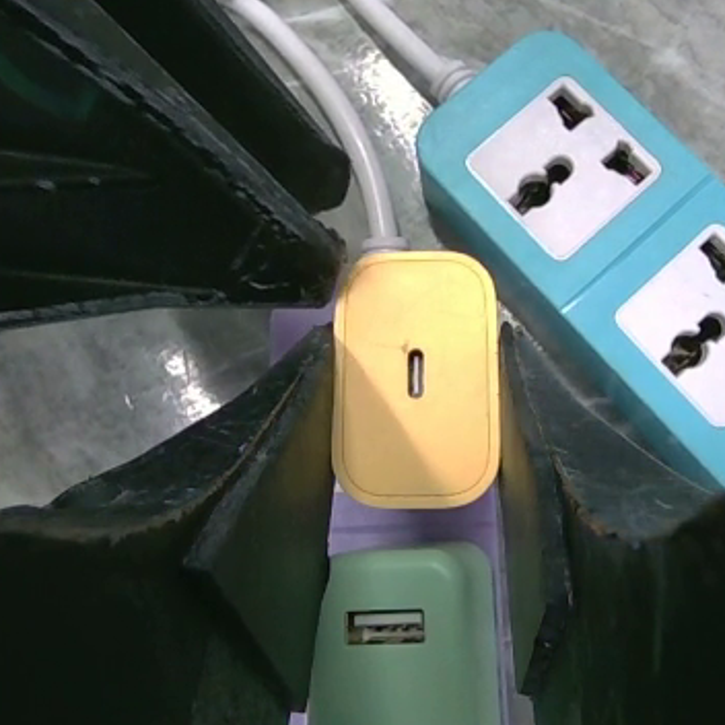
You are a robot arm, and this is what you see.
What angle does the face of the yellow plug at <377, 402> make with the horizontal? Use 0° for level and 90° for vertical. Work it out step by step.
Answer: Normal (right, down, forward): [-0.14, -0.17, -0.98]
Up: [-0.15, -0.10, -0.98]
Result: 4 degrees
